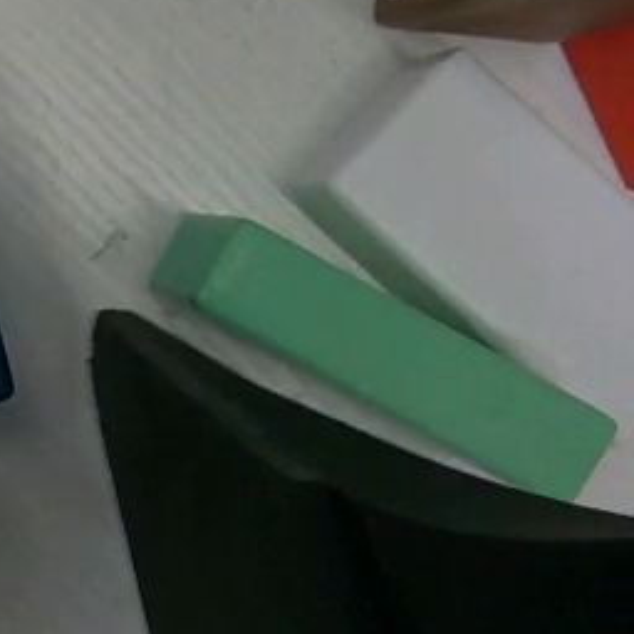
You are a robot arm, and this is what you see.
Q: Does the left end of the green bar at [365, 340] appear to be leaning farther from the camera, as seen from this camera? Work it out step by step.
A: Ends: left [175, 236]; right [595, 468]
Axis, right to left (right, down, forward): [-0.80, -0.47, -0.38]
Result: no
